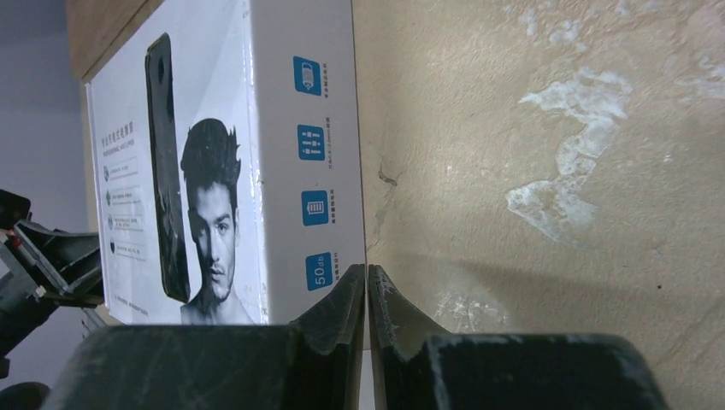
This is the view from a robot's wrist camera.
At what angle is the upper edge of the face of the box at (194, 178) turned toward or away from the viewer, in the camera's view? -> Toward by 3 deg
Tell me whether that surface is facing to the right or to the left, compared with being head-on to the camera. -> Left
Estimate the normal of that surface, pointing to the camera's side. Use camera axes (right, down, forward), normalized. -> [-0.68, 0.05, -0.73]
